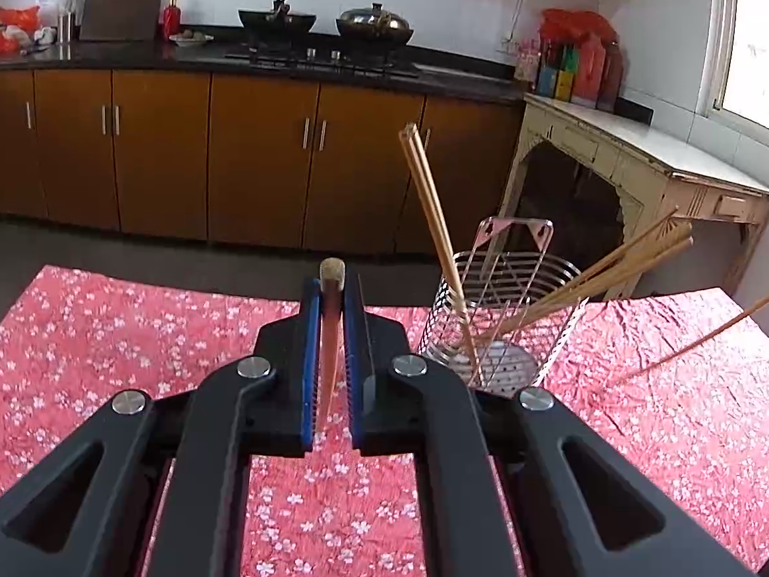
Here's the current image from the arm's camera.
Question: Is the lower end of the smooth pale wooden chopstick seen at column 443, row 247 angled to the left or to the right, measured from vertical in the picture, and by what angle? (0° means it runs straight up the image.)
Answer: 16° right

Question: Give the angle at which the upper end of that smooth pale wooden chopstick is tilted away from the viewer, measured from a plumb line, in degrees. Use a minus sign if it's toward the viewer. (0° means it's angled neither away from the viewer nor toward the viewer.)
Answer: -12

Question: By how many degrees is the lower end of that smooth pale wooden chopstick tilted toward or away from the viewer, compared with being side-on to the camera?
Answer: 38° away

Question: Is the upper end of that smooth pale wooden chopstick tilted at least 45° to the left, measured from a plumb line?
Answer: no

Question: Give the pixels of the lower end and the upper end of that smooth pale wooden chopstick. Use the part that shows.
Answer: column 475, row 369 and column 405, row 125

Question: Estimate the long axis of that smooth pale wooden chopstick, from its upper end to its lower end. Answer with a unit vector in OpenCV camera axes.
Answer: [0.30, 0.75, 0.60]

